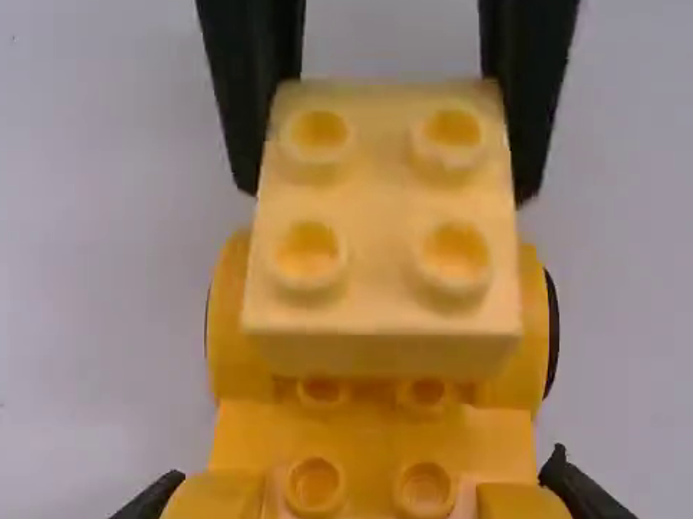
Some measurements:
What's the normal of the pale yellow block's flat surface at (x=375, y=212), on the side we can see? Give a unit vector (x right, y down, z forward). (-0.05, -0.41, -0.91)
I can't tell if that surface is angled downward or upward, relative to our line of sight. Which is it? Upward
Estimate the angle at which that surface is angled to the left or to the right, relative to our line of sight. 0°
